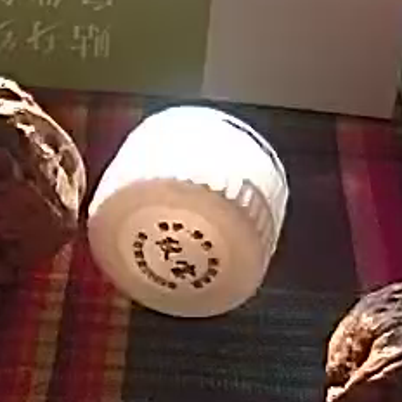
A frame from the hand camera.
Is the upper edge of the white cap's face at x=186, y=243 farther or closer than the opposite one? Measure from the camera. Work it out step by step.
Normal (right, down, forward): [-0.23, 0.57, -0.79]
Result: closer
